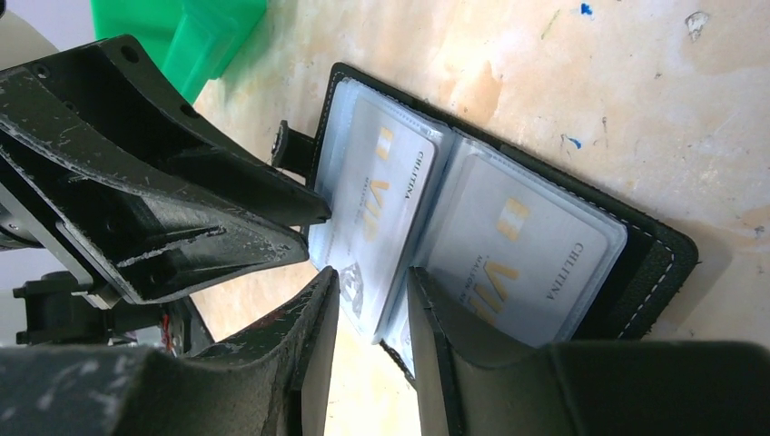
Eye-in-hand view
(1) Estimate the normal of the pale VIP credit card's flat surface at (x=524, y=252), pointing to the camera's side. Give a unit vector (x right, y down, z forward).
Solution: [-0.78, 0.04, -0.62]
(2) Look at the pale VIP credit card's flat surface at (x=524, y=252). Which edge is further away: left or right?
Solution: Left.
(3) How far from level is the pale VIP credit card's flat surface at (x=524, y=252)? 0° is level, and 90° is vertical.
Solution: 3 degrees.
